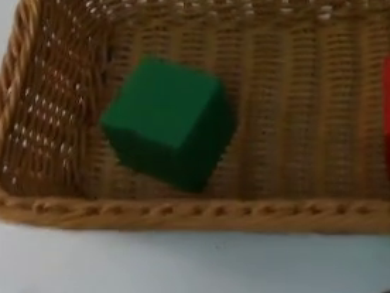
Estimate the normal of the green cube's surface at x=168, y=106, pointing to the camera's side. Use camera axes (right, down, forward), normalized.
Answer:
(-0.20, -0.51, -0.84)
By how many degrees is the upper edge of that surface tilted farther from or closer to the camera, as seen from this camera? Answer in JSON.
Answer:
{"direction": "farther", "degrees": 34}
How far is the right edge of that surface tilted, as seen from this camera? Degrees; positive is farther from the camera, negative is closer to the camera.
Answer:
-15
